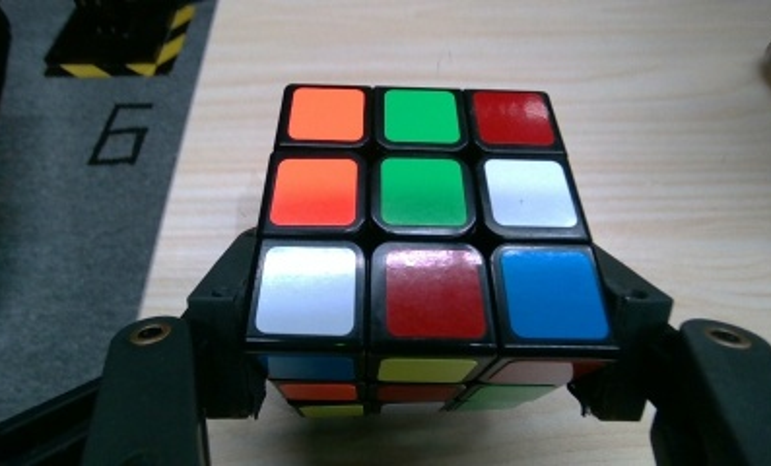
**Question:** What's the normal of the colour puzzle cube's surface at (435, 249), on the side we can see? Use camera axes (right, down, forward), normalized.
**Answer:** x=0.04, y=-0.48, z=-0.88

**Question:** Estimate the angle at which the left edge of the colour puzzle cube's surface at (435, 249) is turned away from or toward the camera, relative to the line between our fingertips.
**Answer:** 1 deg toward.

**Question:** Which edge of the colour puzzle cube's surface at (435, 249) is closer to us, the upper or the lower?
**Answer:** Lower.

